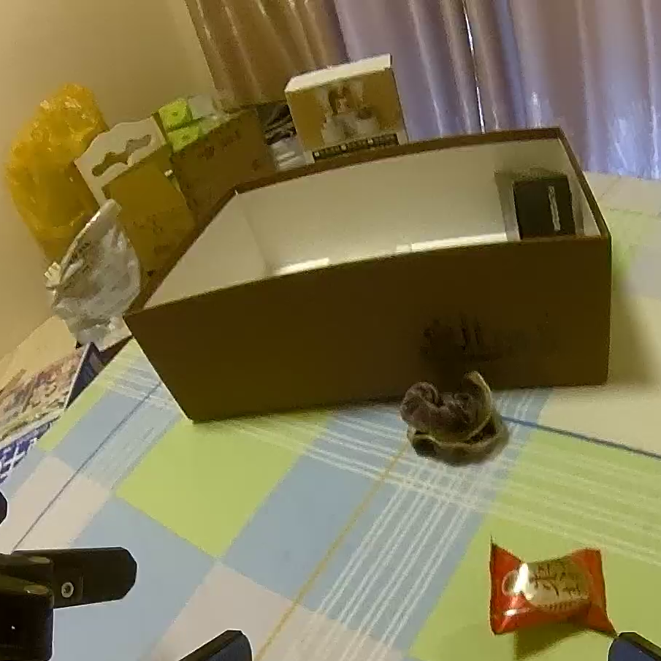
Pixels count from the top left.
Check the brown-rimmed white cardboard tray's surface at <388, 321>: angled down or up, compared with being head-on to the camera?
Down
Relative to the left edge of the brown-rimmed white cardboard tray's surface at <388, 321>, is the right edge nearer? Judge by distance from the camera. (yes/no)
Yes
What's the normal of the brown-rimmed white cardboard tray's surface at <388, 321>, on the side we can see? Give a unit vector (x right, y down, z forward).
x=-0.20, y=0.61, z=-0.76
